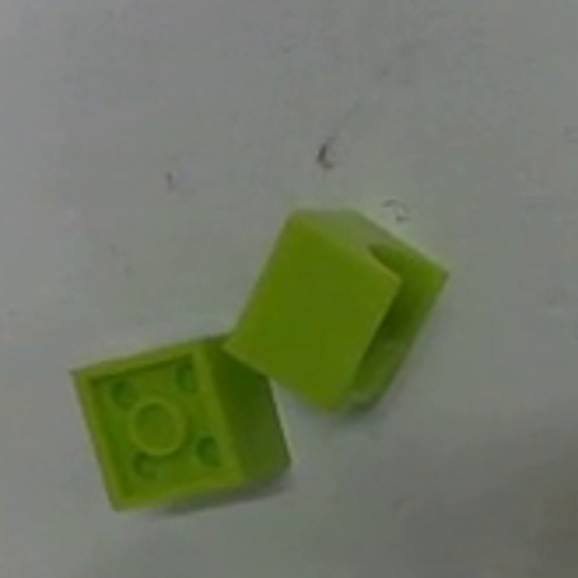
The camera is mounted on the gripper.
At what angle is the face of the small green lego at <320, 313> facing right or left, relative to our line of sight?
Left by 22°
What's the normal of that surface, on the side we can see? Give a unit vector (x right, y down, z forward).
(-0.39, 0.09, -0.92)
